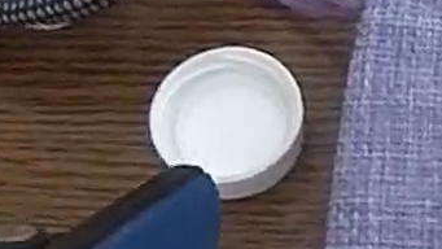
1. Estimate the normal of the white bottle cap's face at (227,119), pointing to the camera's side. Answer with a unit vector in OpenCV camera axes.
[-0.22, -0.44, -0.87]
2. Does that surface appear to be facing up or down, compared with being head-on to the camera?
Up.
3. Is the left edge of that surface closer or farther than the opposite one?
Farther.
